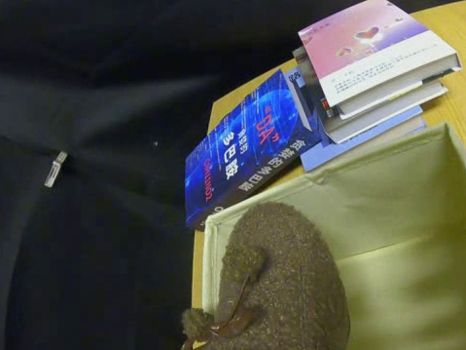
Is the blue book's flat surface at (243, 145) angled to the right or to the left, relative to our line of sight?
left
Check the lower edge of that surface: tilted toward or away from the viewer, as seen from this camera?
toward
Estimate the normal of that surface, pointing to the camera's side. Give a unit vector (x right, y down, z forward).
[-0.78, -0.33, -0.53]
